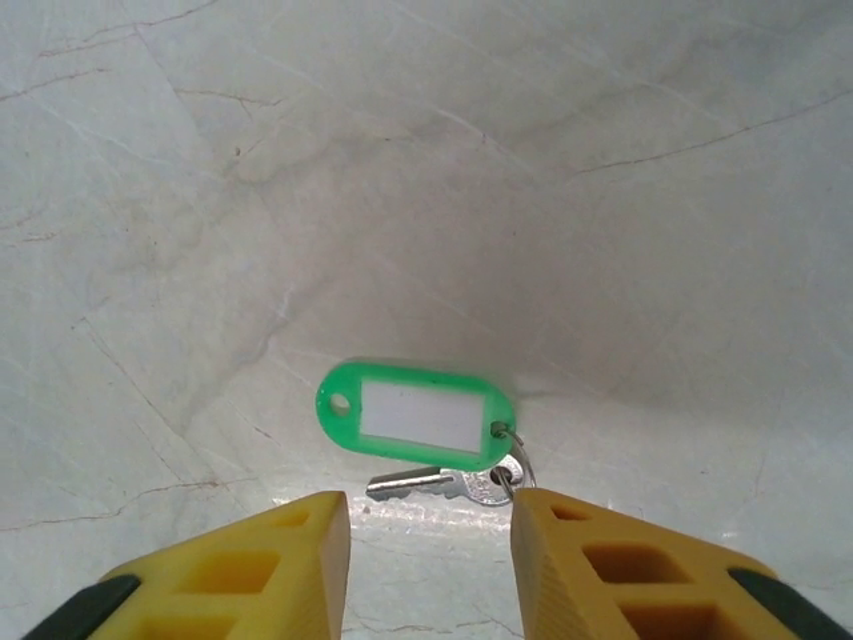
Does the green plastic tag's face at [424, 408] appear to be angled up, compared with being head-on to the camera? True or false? False.
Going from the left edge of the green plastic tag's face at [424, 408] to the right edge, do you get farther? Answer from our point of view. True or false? False.
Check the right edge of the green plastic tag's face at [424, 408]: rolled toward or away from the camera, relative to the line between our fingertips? Toward.
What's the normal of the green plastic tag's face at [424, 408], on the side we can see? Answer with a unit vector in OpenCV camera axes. x=-0.21, y=0.22, z=-0.95
